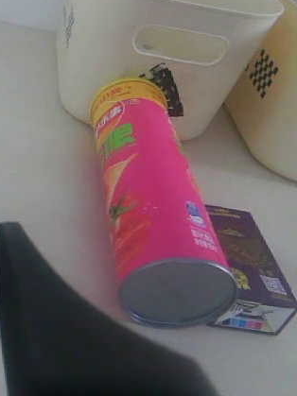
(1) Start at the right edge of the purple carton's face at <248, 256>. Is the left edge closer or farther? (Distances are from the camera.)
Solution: closer
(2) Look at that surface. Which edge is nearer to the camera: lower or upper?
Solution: the lower edge
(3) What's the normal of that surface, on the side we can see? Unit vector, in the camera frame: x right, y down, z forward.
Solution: x=0.35, y=-0.73, z=-0.58
